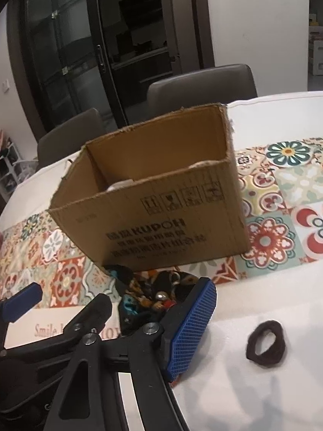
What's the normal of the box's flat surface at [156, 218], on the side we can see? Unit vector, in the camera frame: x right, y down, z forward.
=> x=-0.10, y=0.75, z=-0.65
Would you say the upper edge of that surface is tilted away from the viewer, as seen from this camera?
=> No.
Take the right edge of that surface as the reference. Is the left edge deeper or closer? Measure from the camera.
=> Deeper.
